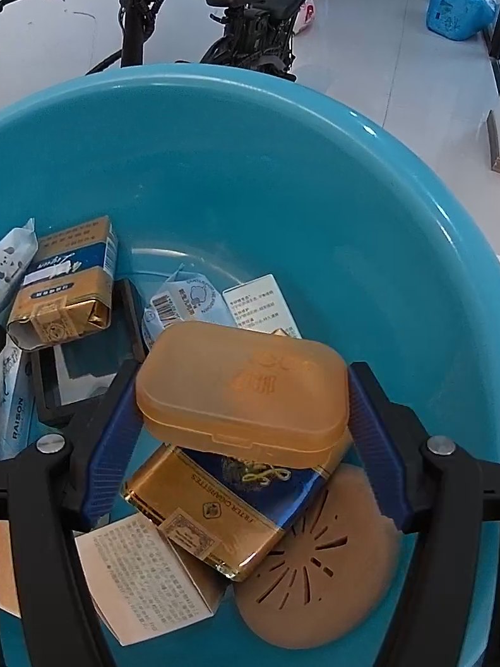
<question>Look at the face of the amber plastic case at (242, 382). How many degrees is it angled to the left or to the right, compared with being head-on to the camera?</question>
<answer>4 deg right</answer>
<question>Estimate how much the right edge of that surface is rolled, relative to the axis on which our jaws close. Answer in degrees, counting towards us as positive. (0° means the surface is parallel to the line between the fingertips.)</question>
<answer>-3</answer>
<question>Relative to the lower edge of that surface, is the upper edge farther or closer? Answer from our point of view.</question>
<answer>farther</answer>
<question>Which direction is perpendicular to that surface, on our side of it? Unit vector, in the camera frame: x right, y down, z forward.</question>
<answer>x=0.07, y=-0.65, z=-0.76</answer>
